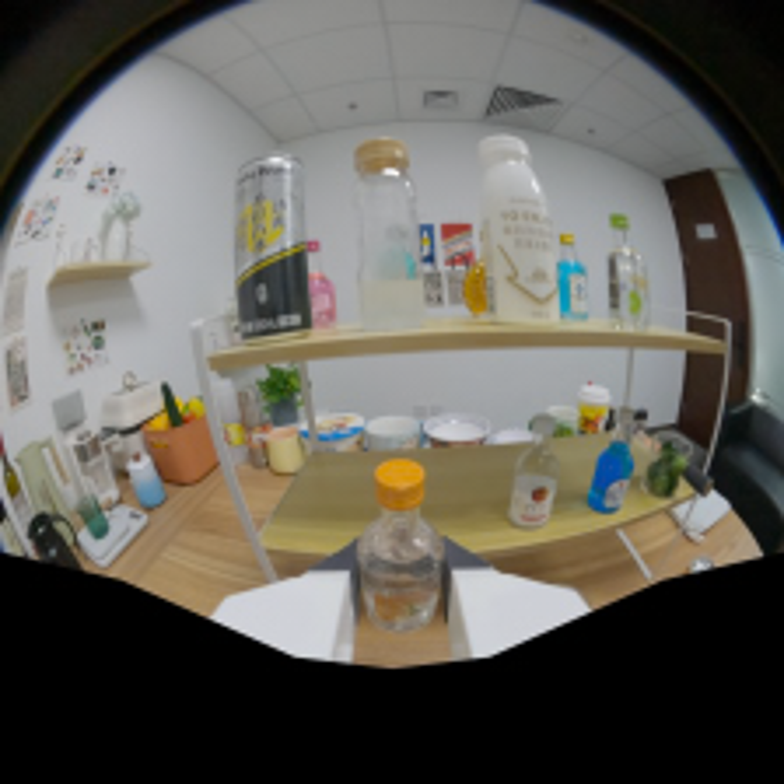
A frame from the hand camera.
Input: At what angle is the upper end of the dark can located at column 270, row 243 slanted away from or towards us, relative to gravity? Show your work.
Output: Ends: upper column 274, row 156; lower column 274, row 333
Axis, lower to upper (right, down, forward): x=-0.04, y=-0.97, z=-0.25
Up: x=-0.07, y=-0.96, z=-0.27
Result: 0°
